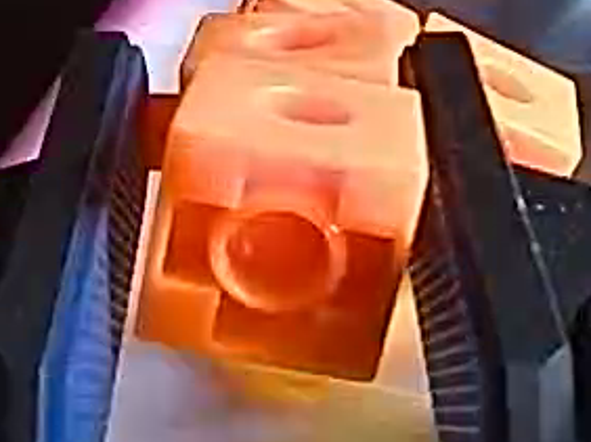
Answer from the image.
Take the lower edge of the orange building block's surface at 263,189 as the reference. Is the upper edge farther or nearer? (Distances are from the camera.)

Nearer.

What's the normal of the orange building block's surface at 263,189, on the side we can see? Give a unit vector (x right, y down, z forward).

[-0.13, 0.40, -0.91]

